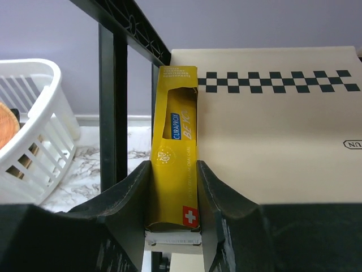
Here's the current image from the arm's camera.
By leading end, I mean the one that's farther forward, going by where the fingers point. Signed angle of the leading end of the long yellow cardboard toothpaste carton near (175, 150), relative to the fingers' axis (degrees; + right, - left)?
1
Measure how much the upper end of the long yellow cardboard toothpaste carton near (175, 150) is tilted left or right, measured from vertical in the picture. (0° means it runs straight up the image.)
2° right
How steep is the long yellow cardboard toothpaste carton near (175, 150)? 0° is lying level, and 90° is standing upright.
1°
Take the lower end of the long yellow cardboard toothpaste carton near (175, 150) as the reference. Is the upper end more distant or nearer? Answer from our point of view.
more distant
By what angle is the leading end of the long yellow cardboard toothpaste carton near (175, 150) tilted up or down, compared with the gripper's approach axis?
0°
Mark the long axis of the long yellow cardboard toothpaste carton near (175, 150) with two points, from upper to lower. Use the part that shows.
(178, 65) and (172, 238)
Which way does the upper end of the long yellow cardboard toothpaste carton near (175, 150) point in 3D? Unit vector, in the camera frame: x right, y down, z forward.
x=0.01, y=-0.76, z=0.65
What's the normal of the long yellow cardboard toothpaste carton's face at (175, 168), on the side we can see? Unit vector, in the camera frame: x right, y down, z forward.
x=0.14, y=-0.65, z=-0.75
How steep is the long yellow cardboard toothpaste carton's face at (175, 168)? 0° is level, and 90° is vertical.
12°
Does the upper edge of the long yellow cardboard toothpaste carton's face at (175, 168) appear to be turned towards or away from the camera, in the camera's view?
away from the camera
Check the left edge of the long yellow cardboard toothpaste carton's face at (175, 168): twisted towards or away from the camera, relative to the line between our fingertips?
towards the camera
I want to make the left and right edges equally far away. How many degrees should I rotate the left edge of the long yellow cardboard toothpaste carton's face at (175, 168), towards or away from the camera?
turn it 8° away from the camera
